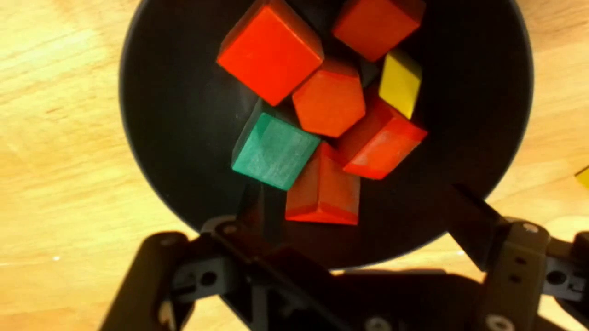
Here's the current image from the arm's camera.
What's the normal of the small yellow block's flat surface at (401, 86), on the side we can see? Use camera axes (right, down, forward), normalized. x=0.24, y=0.09, z=-0.97
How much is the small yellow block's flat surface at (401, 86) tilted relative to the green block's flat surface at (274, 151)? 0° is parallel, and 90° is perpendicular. 27°
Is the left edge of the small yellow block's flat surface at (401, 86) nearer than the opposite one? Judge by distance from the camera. yes
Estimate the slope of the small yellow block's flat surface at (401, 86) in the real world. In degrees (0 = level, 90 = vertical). 33°
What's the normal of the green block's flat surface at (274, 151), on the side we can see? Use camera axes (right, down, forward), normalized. x=0.11, y=0.52, z=-0.84
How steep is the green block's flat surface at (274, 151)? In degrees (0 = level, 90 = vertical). 9°
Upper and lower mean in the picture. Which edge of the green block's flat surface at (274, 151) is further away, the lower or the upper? lower
